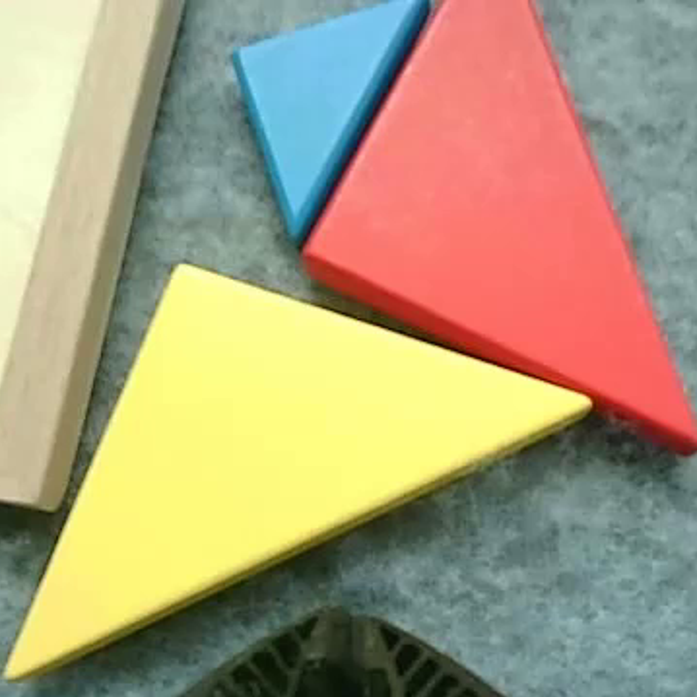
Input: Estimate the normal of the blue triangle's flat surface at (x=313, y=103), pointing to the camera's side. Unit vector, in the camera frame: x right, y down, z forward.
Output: x=-0.06, y=-0.29, z=-0.96
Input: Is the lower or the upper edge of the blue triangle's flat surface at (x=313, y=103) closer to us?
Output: lower
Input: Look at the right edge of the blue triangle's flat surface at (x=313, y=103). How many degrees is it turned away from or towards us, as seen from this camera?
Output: 6° towards
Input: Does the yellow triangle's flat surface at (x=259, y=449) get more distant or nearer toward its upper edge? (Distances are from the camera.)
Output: more distant
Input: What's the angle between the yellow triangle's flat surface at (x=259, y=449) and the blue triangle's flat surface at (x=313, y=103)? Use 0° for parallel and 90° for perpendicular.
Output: 1°
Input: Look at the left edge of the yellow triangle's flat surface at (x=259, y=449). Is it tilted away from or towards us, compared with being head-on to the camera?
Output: away
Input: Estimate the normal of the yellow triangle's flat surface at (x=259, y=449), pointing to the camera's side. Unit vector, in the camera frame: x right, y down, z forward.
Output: x=-0.07, y=-0.30, z=-0.95
